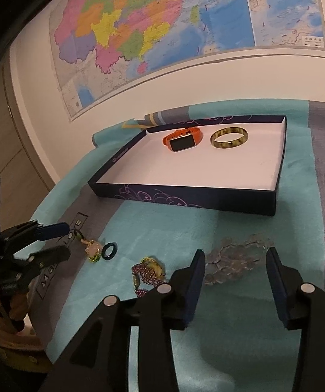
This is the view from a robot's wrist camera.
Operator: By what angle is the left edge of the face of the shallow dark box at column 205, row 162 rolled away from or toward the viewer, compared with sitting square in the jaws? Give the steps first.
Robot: Normal (right, down, forward): x=-0.42, y=-0.69, z=-0.59
Line between the fingertips: x=0.93, y=-0.01, z=-0.38
Result: 9° away
